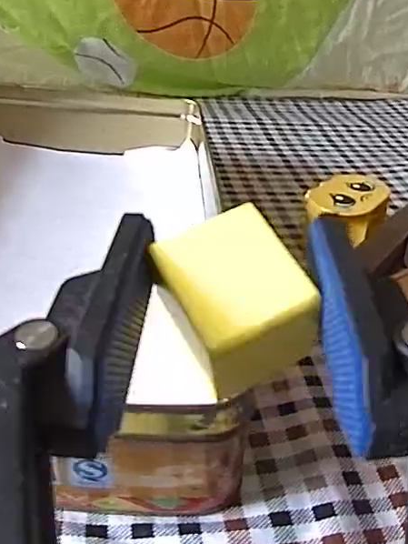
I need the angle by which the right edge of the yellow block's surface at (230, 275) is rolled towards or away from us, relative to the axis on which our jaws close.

Towards us by 6°.

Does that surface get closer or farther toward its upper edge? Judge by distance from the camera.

Farther.

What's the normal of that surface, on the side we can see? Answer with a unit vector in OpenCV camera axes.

[-0.12, -0.50, -0.86]

